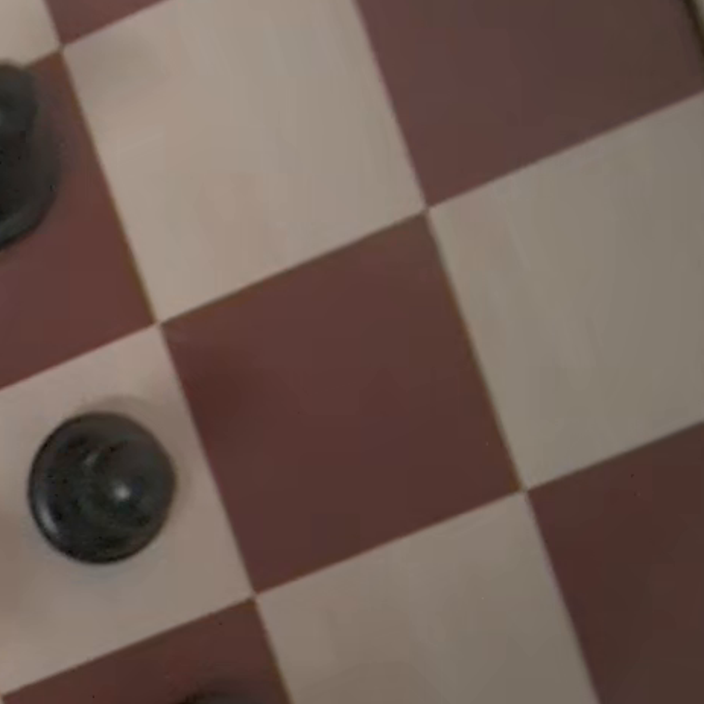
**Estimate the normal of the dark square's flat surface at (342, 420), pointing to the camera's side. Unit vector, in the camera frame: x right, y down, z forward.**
(0.37, -0.13, -0.92)

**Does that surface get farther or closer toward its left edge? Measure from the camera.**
Closer.

